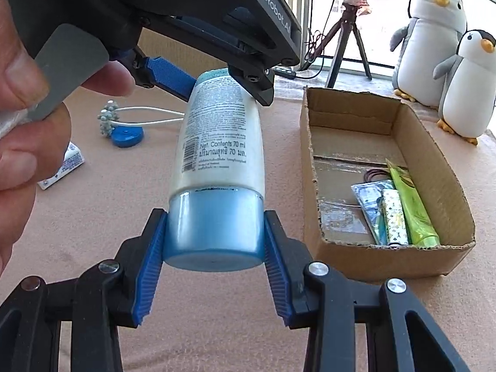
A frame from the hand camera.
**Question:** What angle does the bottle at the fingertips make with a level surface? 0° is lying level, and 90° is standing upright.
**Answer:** 13 degrees

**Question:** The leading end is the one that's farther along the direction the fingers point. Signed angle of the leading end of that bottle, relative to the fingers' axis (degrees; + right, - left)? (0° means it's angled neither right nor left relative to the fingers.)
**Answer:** 4

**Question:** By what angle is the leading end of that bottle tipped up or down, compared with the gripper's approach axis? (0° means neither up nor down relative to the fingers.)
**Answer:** 36 degrees up

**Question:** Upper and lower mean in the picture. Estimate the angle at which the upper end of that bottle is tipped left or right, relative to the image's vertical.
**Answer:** 3 degrees right

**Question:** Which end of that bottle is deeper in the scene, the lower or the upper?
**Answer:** the upper end

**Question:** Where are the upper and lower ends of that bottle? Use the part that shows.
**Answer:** [226, 69] and [214, 272]

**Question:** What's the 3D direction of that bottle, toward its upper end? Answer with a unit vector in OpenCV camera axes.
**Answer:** (-0.01, -0.85, 0.52)

